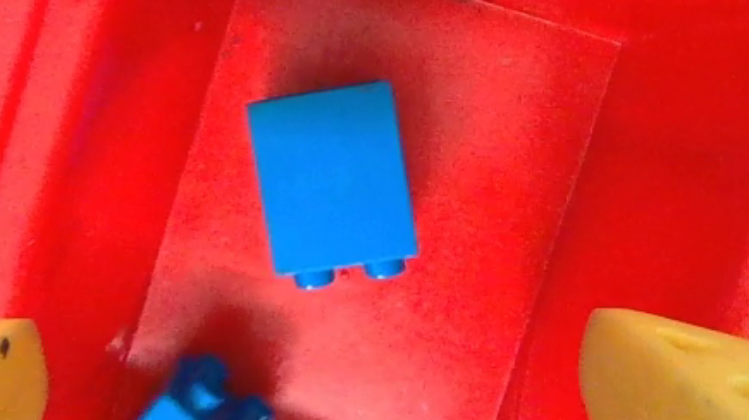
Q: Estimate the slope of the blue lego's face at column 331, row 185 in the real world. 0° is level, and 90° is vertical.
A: 1 degree
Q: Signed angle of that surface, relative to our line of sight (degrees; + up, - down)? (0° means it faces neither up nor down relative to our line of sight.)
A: -9
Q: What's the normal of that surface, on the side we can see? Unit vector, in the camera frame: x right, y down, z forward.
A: [0.02, 0.20, -0.98]
